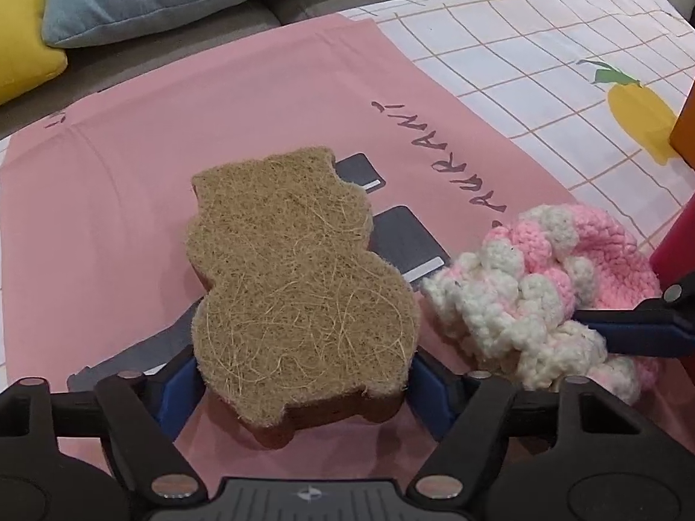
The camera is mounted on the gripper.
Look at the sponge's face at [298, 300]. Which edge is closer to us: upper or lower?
Lower
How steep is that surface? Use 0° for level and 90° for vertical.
3°
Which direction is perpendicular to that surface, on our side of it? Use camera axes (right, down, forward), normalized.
x=0.01, y=-0.60, z=-0.80
